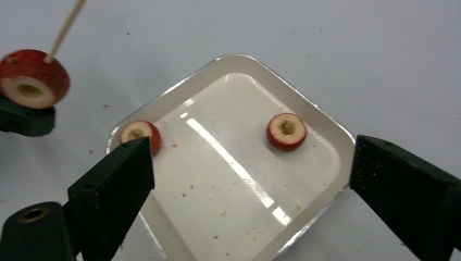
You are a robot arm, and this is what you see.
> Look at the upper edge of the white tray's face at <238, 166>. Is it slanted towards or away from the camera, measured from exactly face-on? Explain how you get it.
Normal (right, down, forward): x=-0.09, y=-0.47, z=-0.88
Result: Away from the camera.
